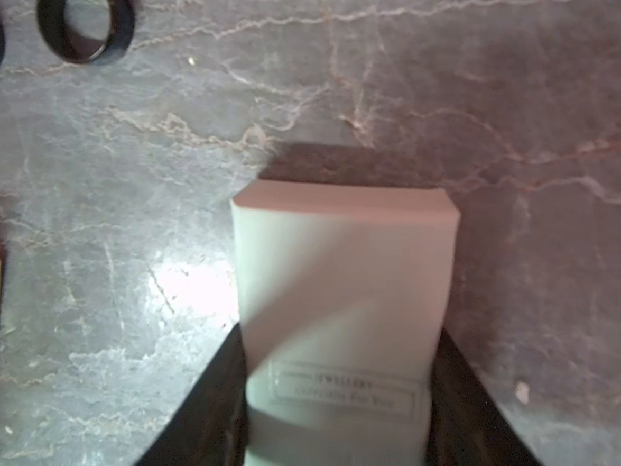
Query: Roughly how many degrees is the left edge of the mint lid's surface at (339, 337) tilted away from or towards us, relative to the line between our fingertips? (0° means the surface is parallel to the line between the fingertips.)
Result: 5° away from us.
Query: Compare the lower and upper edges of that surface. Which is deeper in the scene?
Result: The lower edge.
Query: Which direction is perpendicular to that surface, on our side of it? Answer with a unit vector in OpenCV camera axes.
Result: (-0.14, 0.33, -0.93)
